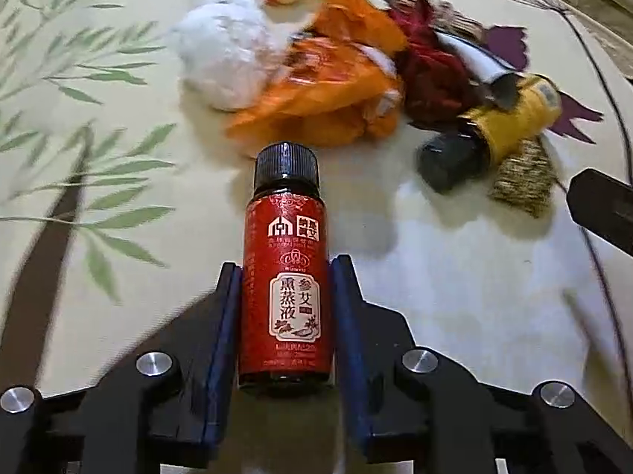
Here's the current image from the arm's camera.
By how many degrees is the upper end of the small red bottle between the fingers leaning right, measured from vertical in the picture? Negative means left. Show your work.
Ends: upper <285, 141>; lower <284, 394>
Result: 0
